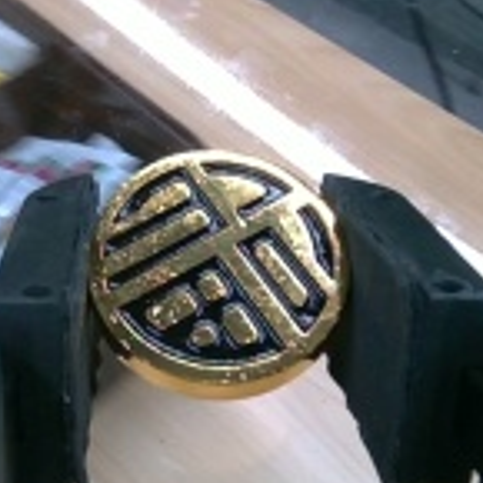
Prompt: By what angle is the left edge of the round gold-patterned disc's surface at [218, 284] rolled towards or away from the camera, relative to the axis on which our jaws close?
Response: away from the camera by 6°

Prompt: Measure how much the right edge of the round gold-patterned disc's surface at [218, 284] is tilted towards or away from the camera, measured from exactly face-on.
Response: 0°

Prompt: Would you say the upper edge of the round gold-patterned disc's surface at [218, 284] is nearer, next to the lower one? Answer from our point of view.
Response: nope

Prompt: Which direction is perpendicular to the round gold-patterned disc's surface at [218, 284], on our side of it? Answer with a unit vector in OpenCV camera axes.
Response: (0.02, -0.43, -0.90)

